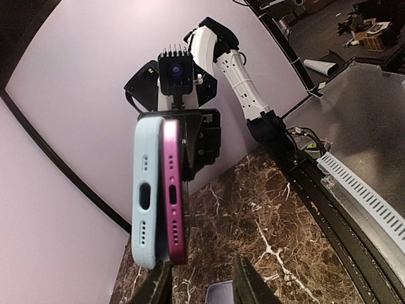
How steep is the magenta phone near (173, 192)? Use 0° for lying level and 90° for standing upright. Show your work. Ends: lower (178, 264); upper (170, 119)
Axis, upper to lower (right, down, forward): (0.07, 0.98, -0.17)
Up: (-0.63, -0.71, -0.32)
Result: 43°
